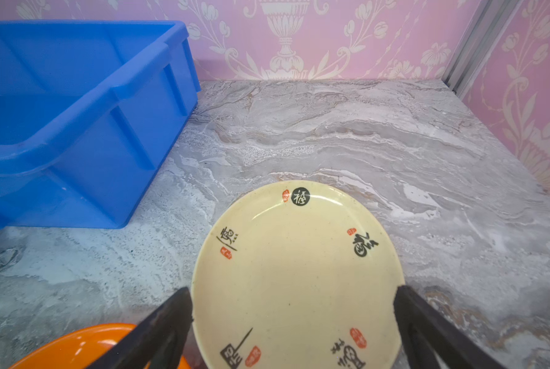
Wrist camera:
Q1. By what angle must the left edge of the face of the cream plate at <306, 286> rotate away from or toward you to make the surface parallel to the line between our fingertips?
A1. Turn it toward me by 1°

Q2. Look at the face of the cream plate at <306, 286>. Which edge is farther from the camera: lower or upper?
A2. Upper

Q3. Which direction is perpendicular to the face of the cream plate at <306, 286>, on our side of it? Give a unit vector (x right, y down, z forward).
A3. x=-0.07, y=-0.66, z=-0.75

